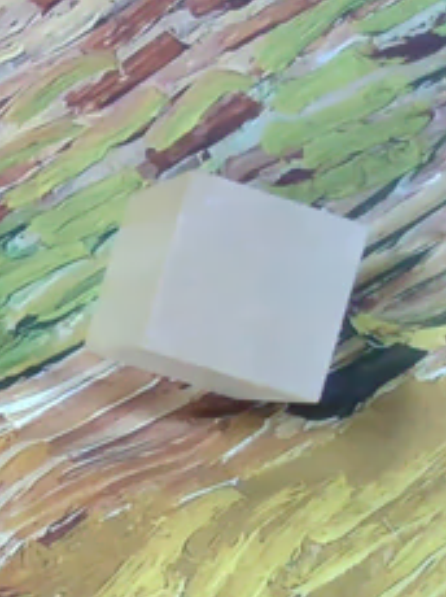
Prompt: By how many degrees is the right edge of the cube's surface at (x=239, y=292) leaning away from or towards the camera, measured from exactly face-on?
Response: 24 degrees away

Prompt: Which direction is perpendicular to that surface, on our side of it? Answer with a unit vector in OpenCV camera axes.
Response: (0.40, -0.05, -0.92)

